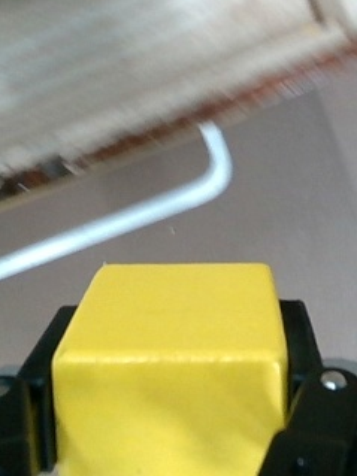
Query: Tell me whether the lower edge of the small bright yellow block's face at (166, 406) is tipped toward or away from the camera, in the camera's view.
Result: away
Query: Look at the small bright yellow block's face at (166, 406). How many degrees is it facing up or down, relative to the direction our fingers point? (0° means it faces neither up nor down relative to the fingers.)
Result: 0 deg
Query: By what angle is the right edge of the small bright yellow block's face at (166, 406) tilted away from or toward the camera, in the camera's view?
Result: toward by 6 deg
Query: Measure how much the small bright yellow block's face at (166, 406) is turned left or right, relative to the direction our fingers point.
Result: left by 1 deg
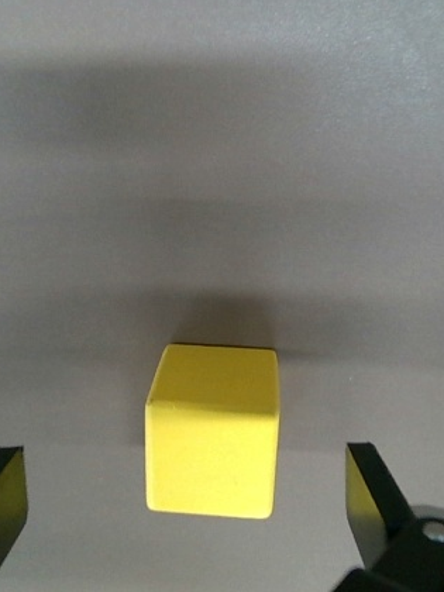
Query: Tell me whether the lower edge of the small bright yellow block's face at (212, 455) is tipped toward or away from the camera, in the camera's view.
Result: away
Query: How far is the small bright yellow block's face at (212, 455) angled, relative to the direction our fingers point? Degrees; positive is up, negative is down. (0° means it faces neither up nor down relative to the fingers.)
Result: -11
